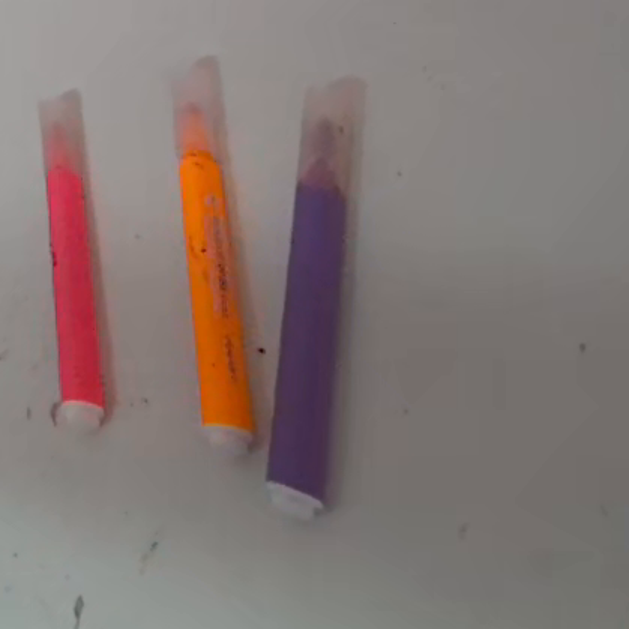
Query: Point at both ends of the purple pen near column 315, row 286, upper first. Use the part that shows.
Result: column 334, row 76 and column 294, row 515
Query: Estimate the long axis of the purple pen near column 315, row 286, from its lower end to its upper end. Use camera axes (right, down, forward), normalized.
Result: [0.17, -0.93, 0.31]
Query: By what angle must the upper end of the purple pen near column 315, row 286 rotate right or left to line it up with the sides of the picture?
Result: Turn it left by 5 degrees
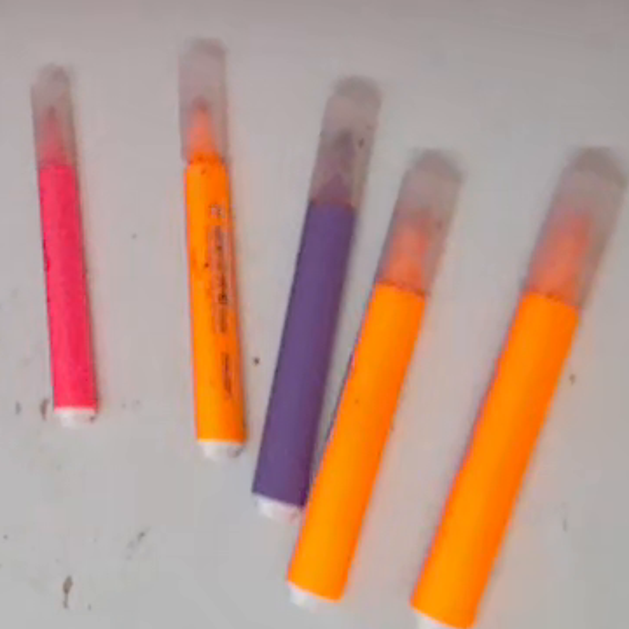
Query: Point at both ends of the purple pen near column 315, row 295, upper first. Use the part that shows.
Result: column 354, row 79 and column 275, row 514
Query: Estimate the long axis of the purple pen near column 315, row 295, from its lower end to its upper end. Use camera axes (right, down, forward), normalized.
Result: [0.20, -0.97, 0.13]
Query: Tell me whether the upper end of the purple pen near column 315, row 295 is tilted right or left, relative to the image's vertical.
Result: Right
